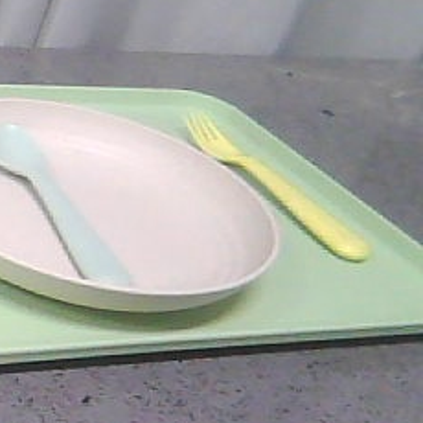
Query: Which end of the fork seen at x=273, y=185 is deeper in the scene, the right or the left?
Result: the left end
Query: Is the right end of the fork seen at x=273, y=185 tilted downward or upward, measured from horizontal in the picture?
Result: downward
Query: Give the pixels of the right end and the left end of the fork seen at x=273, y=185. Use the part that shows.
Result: x=366, y=257 and x=186, y=118
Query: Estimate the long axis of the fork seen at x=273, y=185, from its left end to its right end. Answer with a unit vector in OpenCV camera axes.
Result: (0.54, 0.52, -0.66)
